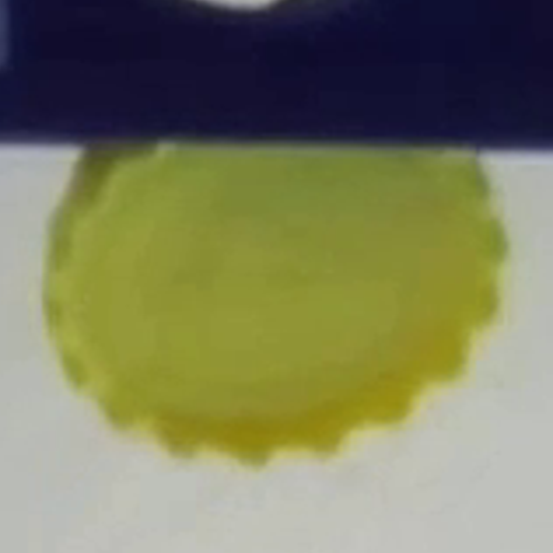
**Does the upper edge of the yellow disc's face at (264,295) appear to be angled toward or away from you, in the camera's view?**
toward

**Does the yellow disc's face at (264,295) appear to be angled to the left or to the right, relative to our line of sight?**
right

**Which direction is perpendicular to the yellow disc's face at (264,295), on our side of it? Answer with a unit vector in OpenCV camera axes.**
(0.21, 0.54, -0.82)

